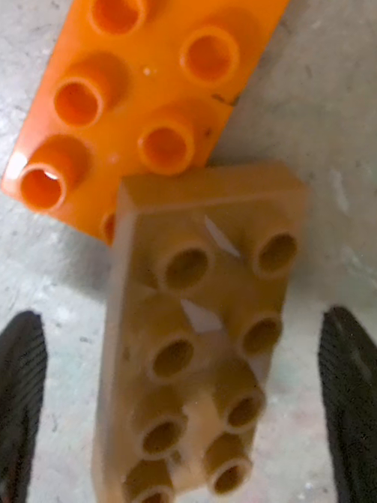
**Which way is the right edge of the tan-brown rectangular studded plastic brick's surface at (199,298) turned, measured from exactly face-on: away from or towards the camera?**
away

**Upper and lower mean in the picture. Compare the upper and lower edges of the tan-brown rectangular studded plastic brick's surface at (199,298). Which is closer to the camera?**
upper

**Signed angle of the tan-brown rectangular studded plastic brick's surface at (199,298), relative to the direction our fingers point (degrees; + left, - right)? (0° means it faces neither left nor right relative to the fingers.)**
-12

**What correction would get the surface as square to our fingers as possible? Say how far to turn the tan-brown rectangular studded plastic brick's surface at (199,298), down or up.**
turn it down by 11°

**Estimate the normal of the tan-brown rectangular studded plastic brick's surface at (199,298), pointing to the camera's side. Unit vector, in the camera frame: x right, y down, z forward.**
x=0.22, y=0.57, z=-0.79

